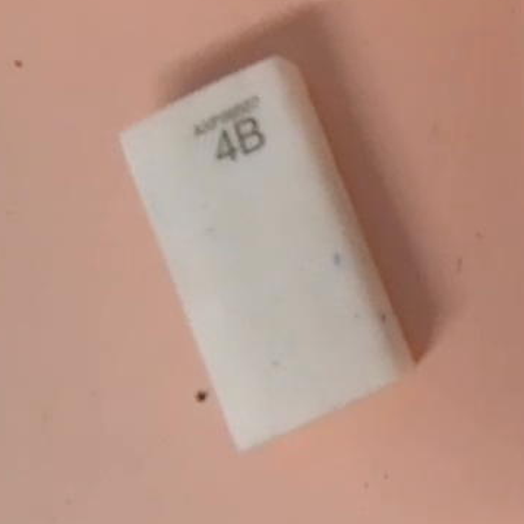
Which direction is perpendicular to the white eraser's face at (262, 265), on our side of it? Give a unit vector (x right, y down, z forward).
[-0.29, -0.06, -0.96]

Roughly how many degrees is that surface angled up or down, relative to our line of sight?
up by 4°

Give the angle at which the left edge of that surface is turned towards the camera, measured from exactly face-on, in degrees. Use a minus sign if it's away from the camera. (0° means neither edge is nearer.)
-17

